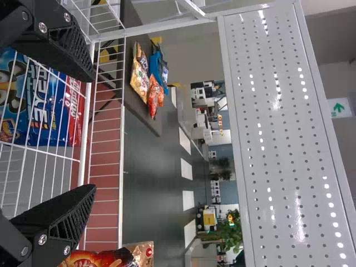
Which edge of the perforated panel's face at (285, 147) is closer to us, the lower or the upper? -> Lower.
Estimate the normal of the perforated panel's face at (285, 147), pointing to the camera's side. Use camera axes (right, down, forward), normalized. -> x=-0.22, y=-0.27, z=-0.94
